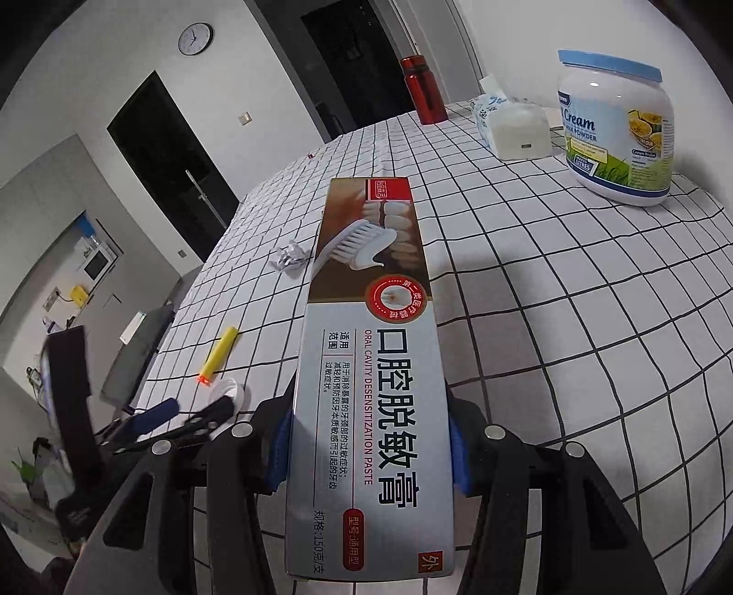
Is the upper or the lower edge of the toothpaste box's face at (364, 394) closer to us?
the lower edge
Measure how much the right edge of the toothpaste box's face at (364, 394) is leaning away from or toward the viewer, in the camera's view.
3 degrees toward the viewer
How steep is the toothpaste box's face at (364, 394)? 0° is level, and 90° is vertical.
21 degrees
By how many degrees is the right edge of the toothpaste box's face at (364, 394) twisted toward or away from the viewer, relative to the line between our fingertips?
2 degrees toward the viewer
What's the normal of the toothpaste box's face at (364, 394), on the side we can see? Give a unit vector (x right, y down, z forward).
x=-0.04, y=-0.61, z=-0.79
